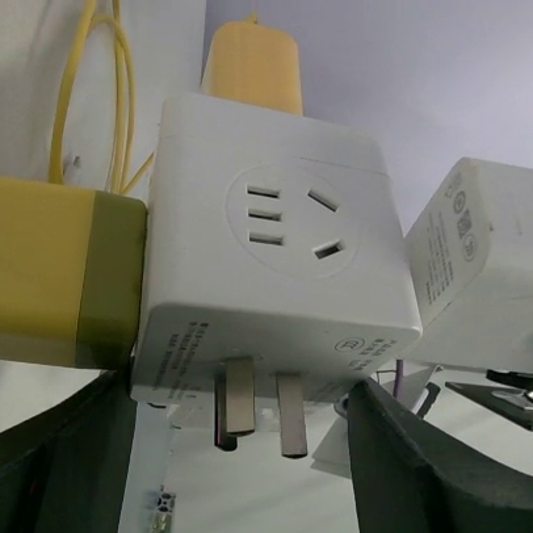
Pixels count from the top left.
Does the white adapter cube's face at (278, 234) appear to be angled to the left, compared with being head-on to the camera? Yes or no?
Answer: no
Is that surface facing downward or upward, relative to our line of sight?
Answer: up
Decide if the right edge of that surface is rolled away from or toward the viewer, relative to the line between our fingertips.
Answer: away
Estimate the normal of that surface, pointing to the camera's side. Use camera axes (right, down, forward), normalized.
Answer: [0.30, -0.50, -0.82]
